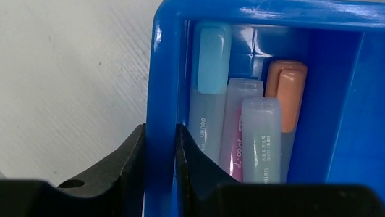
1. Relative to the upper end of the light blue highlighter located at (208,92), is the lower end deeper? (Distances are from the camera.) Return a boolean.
True
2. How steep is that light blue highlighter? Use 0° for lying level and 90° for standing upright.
4°.
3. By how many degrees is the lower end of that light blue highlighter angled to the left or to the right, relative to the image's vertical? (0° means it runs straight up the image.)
Left by 4°.
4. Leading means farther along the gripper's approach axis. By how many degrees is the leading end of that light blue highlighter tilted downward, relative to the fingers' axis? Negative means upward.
-60
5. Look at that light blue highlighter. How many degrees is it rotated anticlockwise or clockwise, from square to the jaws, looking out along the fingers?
Clockwise by 1°.
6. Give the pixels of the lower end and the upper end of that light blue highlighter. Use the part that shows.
(202,162) and (212,21)
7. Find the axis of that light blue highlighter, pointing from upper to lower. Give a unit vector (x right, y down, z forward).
[-0.05, 0.92, 0.38]
